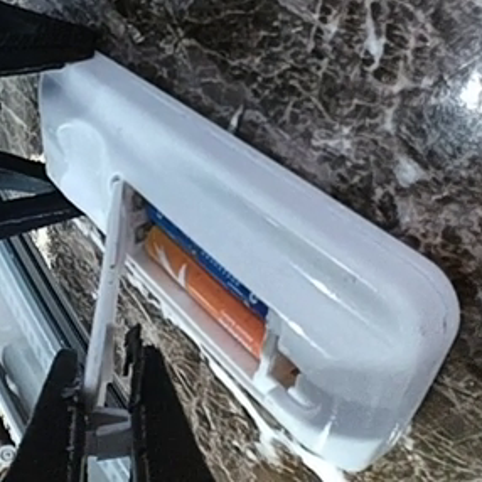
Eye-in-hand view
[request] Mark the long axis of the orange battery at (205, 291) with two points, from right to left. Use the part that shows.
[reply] (267, 347) and (144, 234)
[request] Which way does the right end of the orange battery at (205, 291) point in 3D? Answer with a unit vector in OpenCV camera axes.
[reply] [0.65, 0.51, -0.56]
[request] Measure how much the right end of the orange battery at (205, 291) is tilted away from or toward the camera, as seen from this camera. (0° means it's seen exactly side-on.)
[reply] Toward by 34°
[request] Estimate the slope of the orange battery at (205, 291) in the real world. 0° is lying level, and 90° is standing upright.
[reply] 1°
